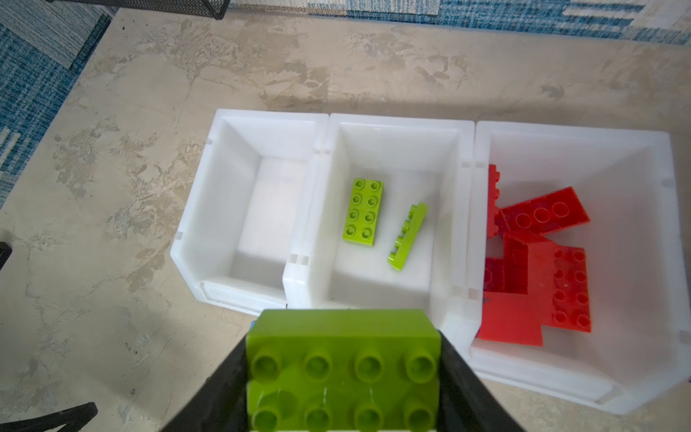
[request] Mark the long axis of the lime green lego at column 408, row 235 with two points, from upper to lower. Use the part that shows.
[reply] column 421, row 202 and column 394, row 268
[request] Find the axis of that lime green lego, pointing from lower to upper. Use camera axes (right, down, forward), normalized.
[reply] x=0.40, y=-0.92, z=0.00
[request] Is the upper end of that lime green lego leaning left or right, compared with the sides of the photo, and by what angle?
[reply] Right by 22 degrees.
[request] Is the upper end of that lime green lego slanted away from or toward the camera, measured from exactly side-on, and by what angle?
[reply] Away by 2 degrees.
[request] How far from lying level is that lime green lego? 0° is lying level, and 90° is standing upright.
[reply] 9 degrees.
